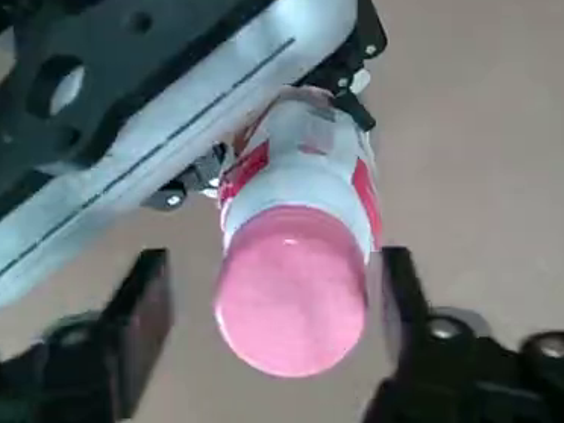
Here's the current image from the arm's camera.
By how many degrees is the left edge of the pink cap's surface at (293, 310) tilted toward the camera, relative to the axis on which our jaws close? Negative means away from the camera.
3
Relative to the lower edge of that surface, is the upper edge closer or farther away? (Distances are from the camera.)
closer
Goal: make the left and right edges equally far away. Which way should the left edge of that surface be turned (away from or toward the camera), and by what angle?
turn it away from the camera by 1 degree
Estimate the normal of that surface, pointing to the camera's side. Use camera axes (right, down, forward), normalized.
x=-0.01, y=0.30, z=-0.95
